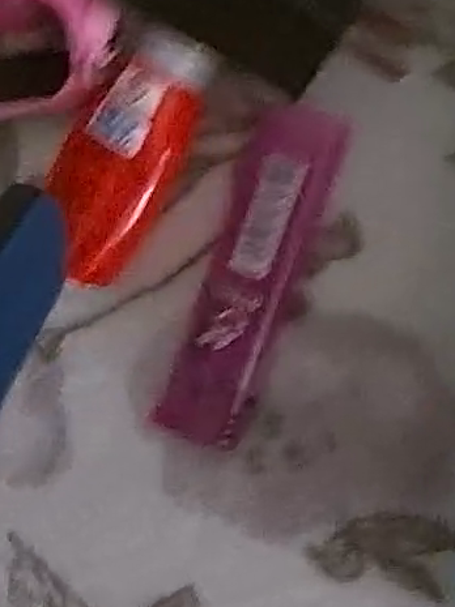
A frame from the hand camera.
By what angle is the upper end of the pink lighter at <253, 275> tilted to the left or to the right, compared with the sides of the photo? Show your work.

Ends: upper <311, 107>; lower <195, 442>
Result: Right by 19°.

